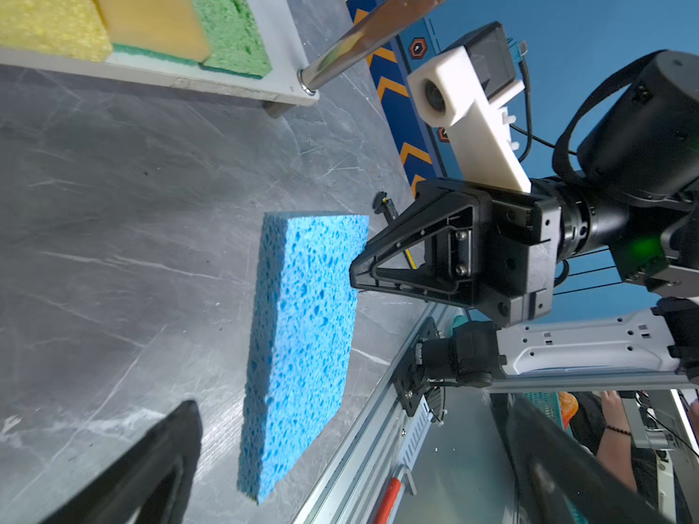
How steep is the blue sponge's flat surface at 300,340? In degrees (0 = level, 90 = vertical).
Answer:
29 degrees
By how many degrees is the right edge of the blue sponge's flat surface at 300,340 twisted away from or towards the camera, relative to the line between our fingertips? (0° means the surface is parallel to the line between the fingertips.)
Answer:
away from the camera by 59 degrees
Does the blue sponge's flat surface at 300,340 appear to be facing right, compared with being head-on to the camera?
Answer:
yes
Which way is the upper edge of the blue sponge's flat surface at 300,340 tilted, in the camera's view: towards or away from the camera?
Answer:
towards the camera
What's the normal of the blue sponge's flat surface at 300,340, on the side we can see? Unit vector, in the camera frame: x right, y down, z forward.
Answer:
[0.86, 0.25, -0.45]
